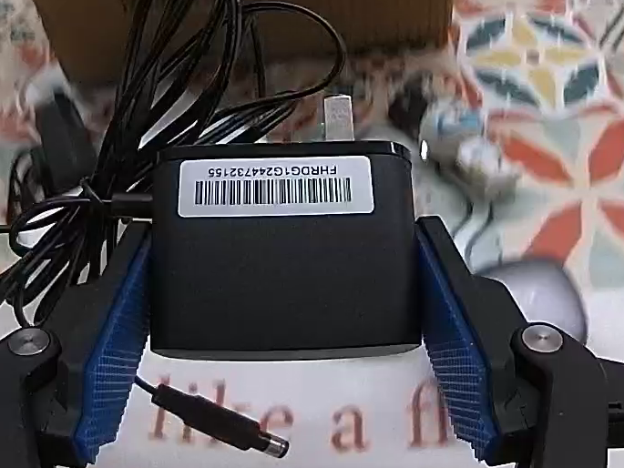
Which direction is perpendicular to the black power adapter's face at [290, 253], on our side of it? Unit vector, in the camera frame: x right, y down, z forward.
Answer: x=0.00, y=-0.18, z=-0.98
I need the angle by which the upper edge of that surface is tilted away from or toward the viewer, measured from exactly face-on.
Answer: Away by 8°
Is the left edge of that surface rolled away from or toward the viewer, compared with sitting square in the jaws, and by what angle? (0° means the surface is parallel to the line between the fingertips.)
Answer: Away by 3°
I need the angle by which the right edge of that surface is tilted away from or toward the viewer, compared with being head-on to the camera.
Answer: Toward by 2°
